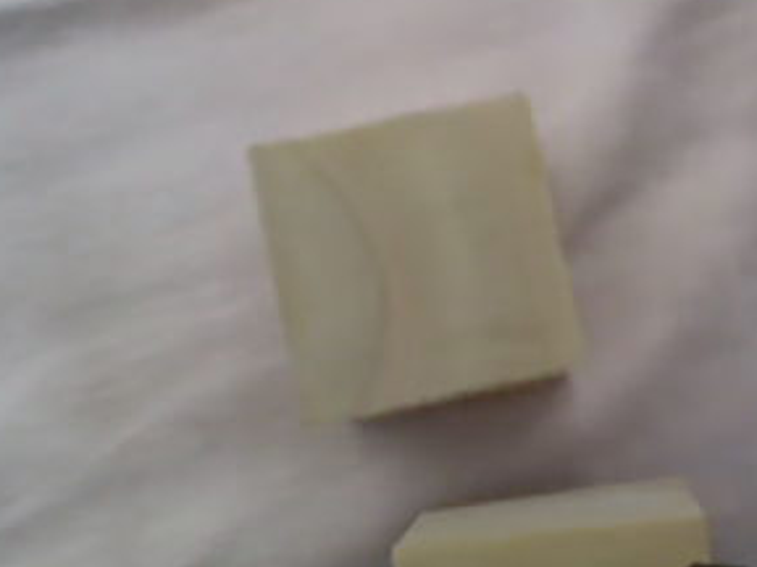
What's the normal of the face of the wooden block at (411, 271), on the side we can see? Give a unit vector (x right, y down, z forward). x=-0.10, y=-0.06, z=-0.99
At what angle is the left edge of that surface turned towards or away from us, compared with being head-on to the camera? away by 4°
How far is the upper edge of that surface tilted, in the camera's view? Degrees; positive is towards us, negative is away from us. -4
